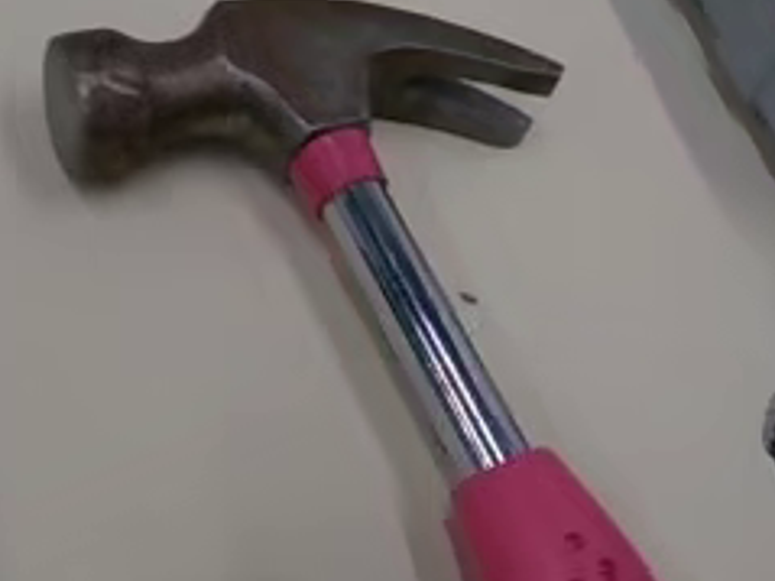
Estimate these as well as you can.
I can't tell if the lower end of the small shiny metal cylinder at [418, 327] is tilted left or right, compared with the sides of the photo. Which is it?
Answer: Right
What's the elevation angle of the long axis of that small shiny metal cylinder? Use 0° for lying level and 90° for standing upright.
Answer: 3 deg
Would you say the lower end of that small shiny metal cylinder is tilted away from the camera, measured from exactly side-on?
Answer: No
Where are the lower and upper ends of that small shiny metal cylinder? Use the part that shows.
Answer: [490, 467] and [346, 189]
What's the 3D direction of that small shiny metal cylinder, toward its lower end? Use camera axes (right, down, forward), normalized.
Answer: [0.43, 0.84, -0.34]
